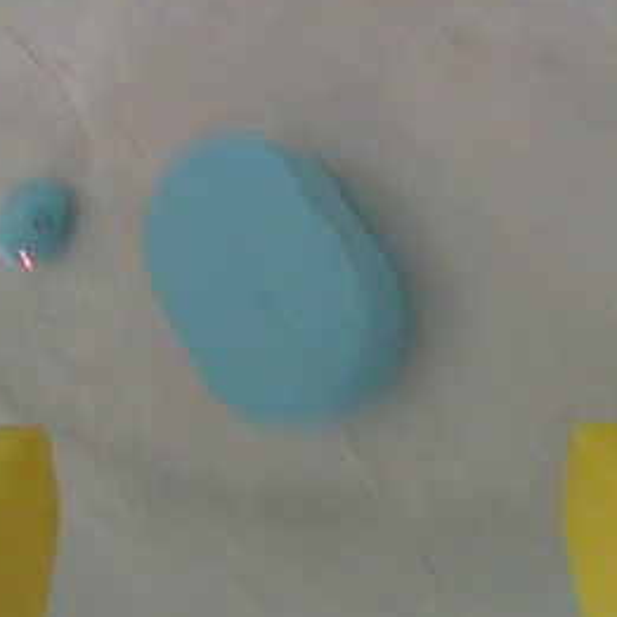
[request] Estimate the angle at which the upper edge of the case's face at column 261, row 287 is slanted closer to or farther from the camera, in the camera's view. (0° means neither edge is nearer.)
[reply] Closer by 1°.
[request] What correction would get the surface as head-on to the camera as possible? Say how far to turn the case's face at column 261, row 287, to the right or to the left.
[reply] Turn it right by 31°.
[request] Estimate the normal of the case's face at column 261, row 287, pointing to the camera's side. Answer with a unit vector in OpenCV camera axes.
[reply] (-0.47, 0.03, -0.88)
